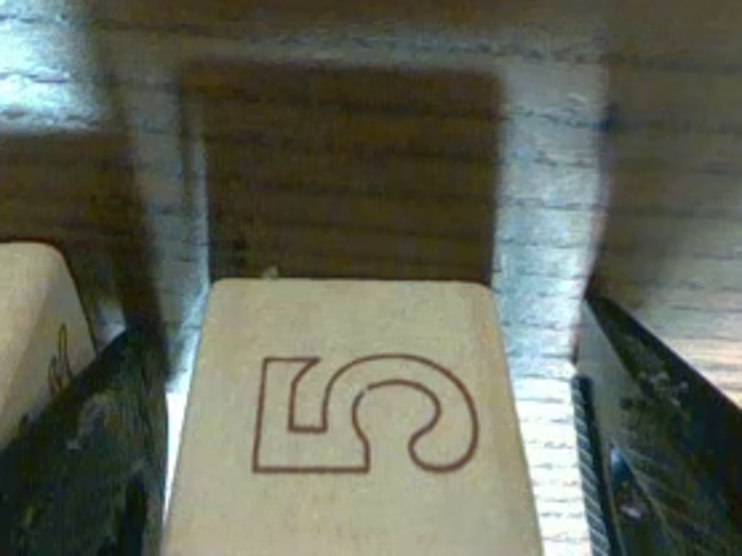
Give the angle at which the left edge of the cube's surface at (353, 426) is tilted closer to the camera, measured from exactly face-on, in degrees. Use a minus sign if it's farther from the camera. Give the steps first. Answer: Normal (right, down, forward): [0.02, -0.74, -0.67]
Result: 1
